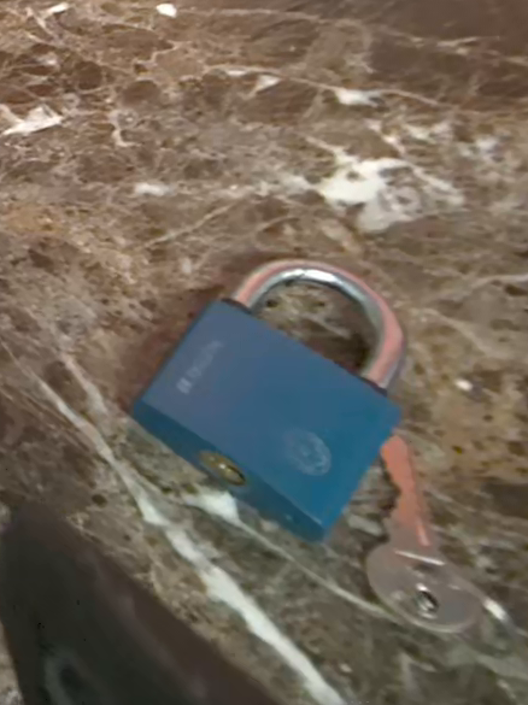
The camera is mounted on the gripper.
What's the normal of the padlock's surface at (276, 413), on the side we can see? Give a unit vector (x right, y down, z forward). x=0.29, y=-0.43, z=-0.86
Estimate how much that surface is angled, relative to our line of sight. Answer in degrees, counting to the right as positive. 19
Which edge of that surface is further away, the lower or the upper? the upper edge
